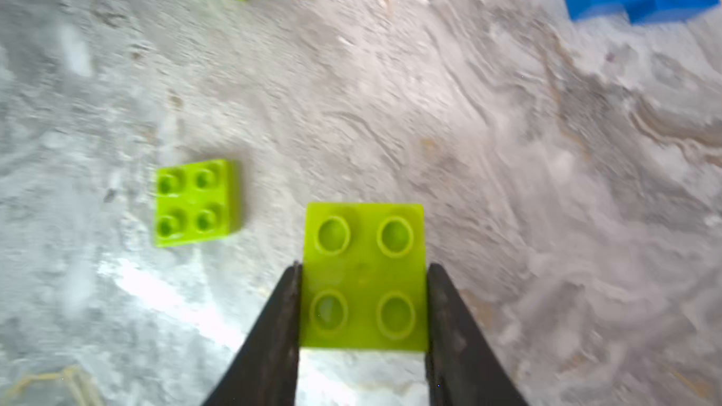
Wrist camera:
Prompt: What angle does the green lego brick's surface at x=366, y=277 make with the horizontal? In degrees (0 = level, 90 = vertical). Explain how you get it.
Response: Normal (right, down, forward): (-0.08, -0.13, -0.99)
Up: (-0.01, 0.07, -1.00)
Result: 12°

